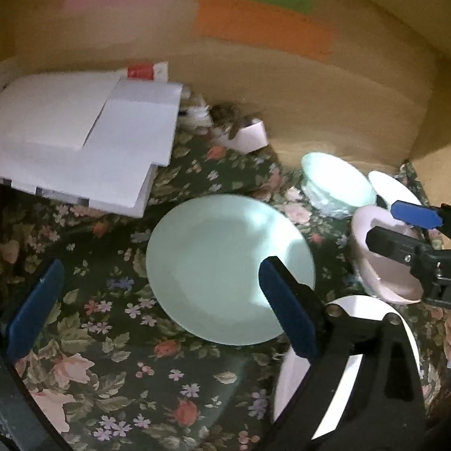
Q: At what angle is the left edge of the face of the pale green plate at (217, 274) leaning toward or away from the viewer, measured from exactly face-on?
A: toward by 14°
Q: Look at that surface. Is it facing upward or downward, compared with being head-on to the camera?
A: up
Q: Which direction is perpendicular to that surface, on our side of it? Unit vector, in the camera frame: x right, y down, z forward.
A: (0.22, -0.65, -0.73)
